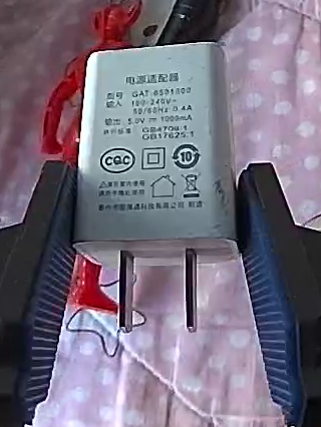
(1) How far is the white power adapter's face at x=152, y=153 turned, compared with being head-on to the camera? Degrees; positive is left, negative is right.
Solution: 12
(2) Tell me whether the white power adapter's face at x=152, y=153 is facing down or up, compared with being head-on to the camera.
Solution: Up
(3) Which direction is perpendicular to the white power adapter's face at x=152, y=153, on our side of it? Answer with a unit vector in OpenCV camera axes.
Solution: x=-0.18, y=-0.30, z=-0.94
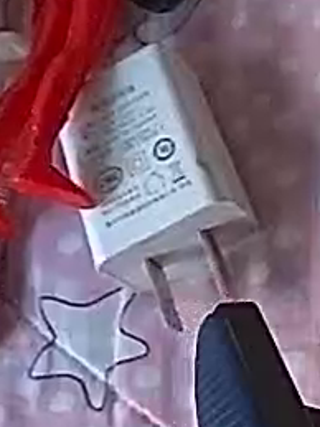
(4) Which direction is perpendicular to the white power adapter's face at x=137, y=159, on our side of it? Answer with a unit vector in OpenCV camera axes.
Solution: x=-0.44, y=-0.34, z=-0.83
